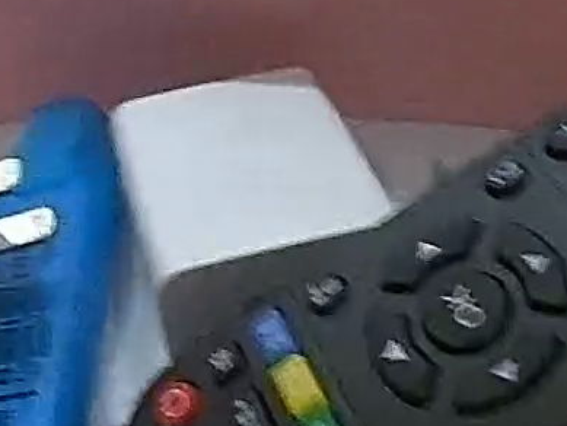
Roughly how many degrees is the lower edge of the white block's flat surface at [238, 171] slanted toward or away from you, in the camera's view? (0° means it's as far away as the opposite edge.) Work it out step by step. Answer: Normal (right, down, forward): x=-0.06, y=-0.76, z=-0.65
Result: Toward by 52°.
